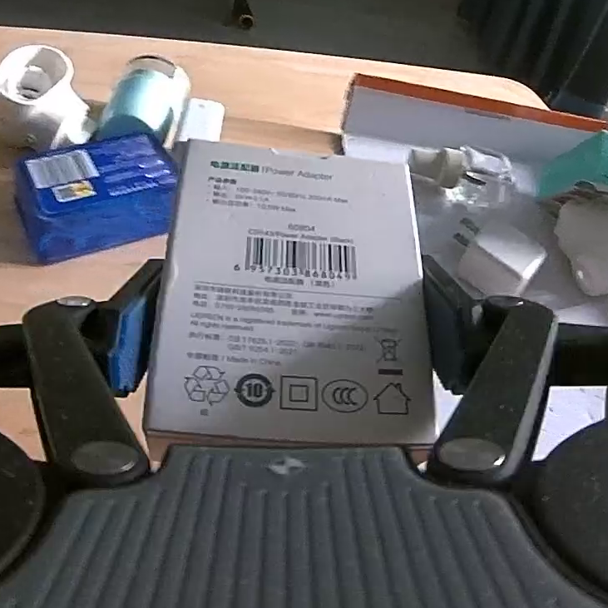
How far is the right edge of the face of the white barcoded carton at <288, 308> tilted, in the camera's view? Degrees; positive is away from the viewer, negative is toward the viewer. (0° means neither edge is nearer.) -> 7
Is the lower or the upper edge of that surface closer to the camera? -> The lower edge
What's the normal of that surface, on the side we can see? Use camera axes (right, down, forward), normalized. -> (0.13, -0.44, -0.89)
